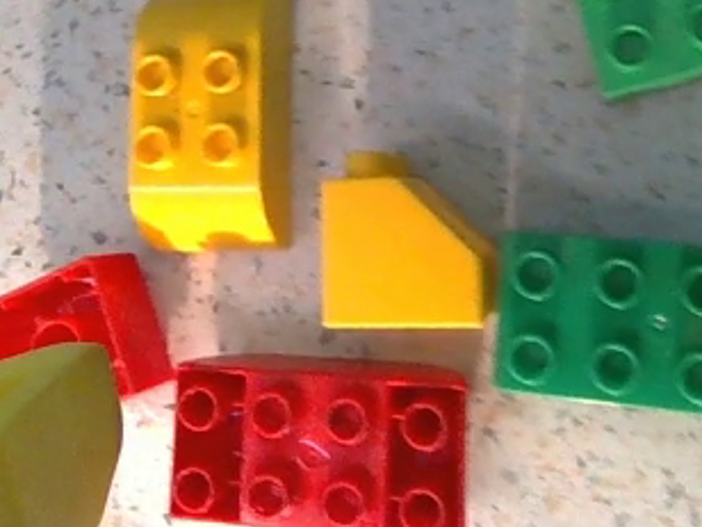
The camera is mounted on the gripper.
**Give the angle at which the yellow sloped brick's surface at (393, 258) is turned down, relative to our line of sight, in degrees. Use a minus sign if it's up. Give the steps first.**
Normal (right, down, forward): (-0.29, 0.07, -0.96)
Result: 4

